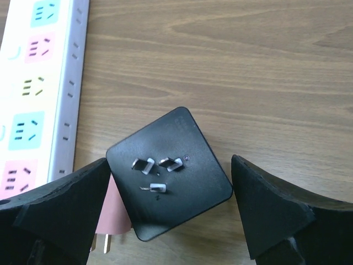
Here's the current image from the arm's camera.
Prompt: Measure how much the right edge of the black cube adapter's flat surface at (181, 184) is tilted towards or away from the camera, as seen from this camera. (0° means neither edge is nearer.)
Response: Towards by 10 deg

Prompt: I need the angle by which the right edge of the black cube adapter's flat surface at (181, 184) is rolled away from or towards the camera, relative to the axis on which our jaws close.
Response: Towards by 11 deg

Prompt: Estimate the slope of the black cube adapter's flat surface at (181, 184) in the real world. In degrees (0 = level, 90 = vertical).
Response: 1 deg

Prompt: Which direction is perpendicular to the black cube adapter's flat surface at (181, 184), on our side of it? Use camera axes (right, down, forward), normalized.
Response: [-0.20, -0.25, -0.95]

